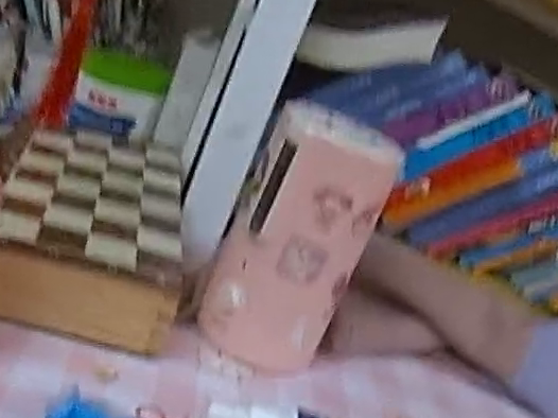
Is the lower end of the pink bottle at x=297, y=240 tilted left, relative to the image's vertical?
yep

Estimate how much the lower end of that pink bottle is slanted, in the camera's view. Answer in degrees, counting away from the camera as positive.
18

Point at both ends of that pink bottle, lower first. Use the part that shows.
x=243, y=361 and x=350, y=118

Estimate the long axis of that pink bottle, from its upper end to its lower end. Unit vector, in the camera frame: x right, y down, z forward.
(-0.37, 0.88, 0.28)

